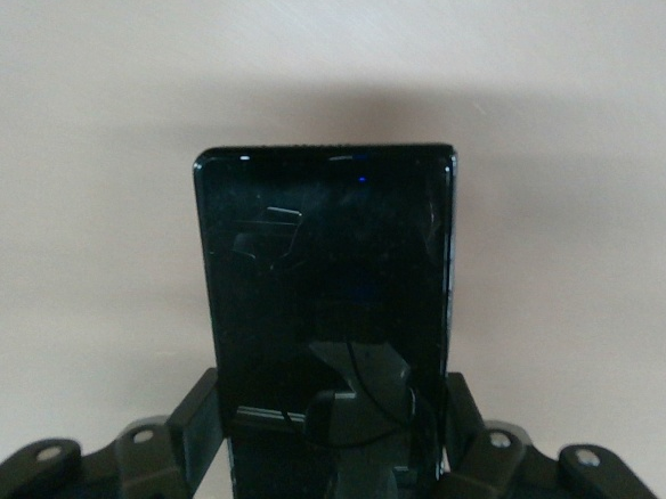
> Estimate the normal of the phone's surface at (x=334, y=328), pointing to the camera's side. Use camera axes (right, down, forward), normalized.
(-0.10, 0.32, -0.94)
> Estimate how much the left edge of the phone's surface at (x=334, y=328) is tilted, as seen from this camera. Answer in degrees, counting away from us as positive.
6
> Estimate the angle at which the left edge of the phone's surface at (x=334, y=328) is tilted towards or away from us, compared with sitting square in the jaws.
2° away from us.
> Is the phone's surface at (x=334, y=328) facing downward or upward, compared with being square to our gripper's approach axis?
Downward.
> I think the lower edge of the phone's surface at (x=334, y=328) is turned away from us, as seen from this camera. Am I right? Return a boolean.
True
